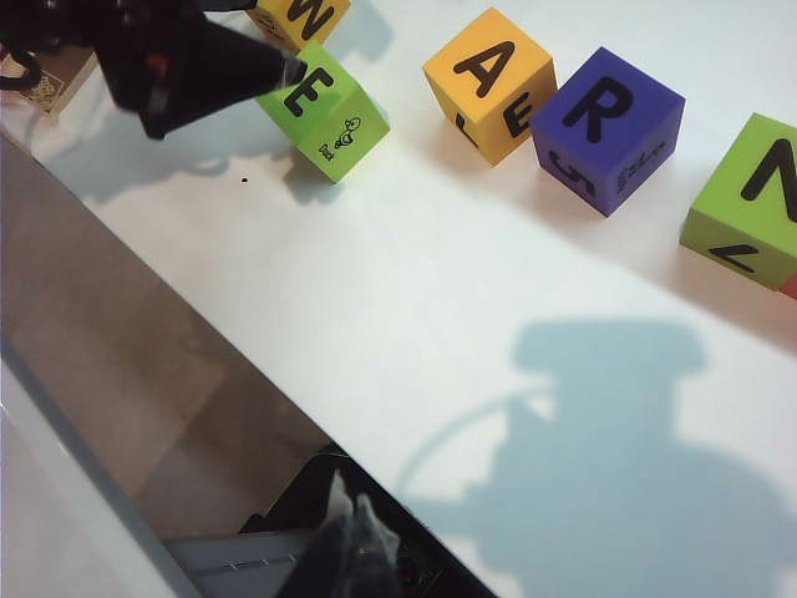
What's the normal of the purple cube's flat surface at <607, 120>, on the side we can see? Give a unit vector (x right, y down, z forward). x=-0.36, y=-0.22, z=-0.91
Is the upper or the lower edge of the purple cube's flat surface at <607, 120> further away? The upper edge.
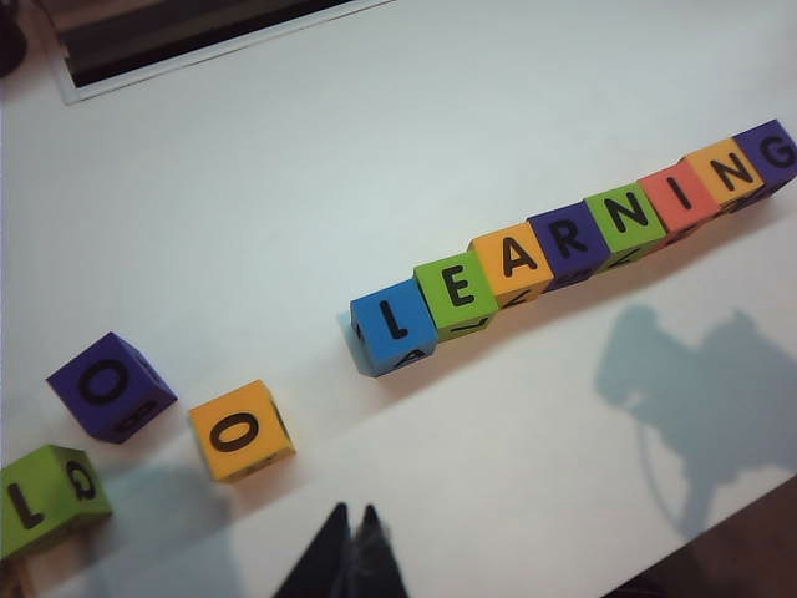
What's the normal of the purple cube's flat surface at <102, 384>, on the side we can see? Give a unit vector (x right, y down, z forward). x=0.07, y=-0.32, z=-0.95
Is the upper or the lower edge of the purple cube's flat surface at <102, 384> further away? The upper edge.
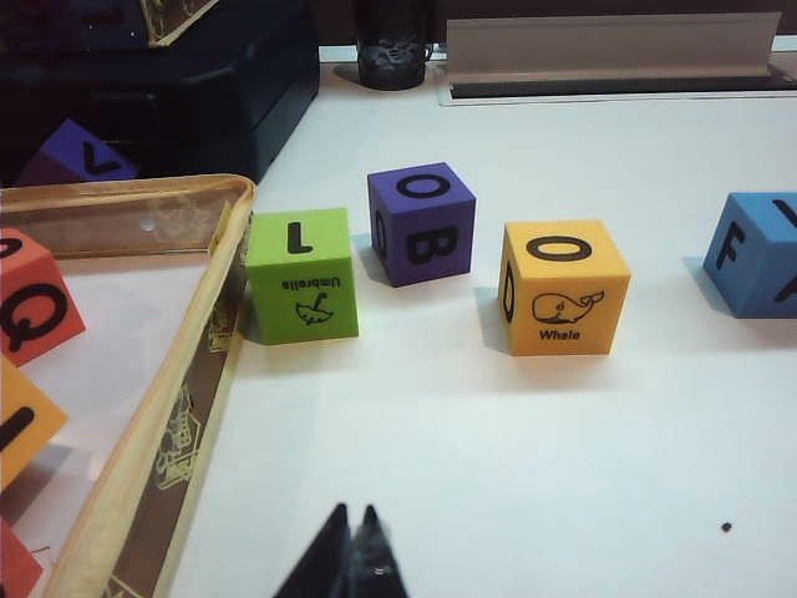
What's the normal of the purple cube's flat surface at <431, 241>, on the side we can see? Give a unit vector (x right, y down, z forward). x=0.28, y=0.59, z=-0.76
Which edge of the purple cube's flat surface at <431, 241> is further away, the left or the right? The right edge.
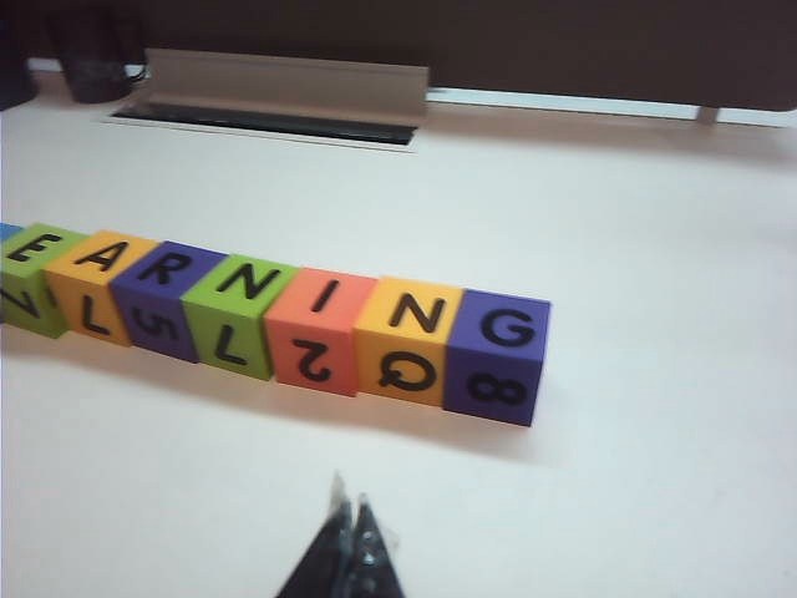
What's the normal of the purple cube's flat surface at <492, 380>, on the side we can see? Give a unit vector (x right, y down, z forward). x=-0.26, y=0.58, z=-0.77
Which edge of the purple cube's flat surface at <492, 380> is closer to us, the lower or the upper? The upper edge.
